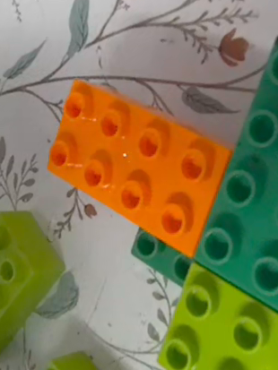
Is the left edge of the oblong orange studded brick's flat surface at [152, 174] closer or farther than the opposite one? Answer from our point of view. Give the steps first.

Normal (right, down, forward): x=-0.58, y=-0.02, z=-0.82
Result: Farther.

